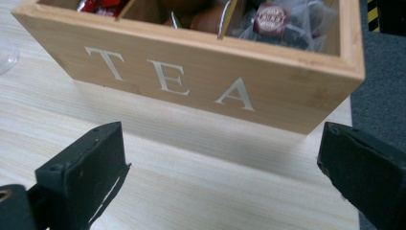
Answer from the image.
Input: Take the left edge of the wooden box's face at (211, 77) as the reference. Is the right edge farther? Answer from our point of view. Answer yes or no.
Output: no
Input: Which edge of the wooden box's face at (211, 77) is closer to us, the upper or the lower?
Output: upper
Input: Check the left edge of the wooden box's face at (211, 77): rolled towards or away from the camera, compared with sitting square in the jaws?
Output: away
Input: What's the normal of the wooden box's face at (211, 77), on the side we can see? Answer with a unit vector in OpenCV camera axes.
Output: (-0.29, 0.84, -0.46)
